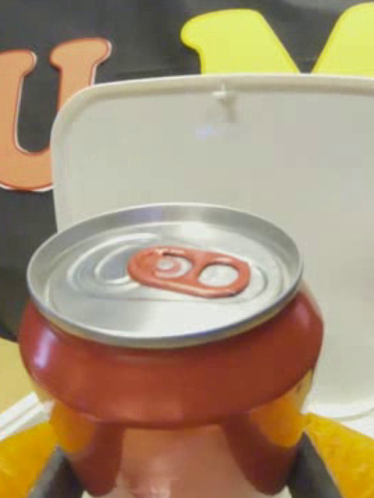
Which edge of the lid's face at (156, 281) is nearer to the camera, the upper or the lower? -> lower
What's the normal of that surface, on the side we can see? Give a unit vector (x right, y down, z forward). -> x=-0.07, y=-0.80, z=-0.59
